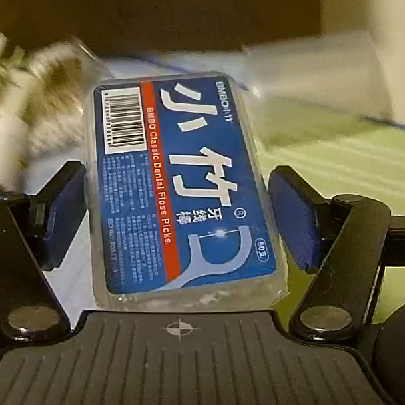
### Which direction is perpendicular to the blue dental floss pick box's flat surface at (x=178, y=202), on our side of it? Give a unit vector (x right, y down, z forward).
x=0.03, y=-0.49, z=-0.87

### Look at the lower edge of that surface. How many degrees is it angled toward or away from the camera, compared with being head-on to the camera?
29° toward

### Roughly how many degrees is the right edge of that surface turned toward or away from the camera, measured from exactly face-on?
0°

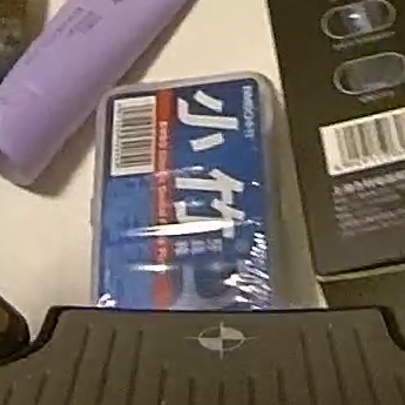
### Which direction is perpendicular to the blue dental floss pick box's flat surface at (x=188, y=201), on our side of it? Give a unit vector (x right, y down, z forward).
x=-0.23, y=-0.38, z=-0.90

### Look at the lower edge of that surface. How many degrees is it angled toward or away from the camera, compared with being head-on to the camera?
23° toward

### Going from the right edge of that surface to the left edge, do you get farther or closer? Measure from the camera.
farther

